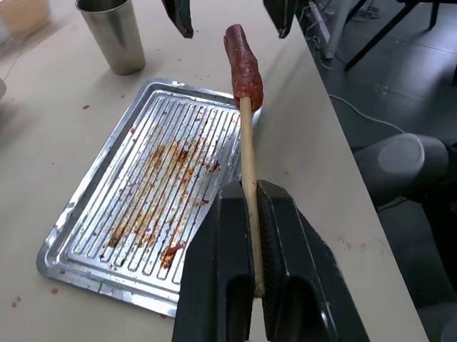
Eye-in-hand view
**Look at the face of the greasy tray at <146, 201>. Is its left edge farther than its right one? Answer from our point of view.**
Yes

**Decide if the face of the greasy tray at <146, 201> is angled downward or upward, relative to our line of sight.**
Up

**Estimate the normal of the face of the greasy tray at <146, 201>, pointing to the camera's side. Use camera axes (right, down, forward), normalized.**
[-0.08, -0.57, -0.82]

